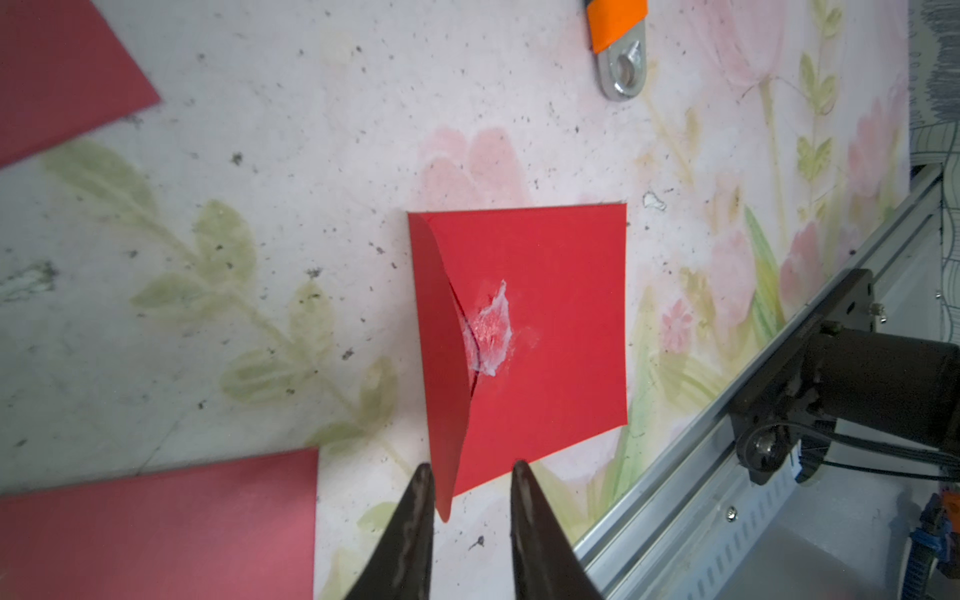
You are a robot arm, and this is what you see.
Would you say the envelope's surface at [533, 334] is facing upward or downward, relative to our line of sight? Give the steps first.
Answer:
Normal (right, down, forward): [0.46, 0.13, -0.88]
Result: downward
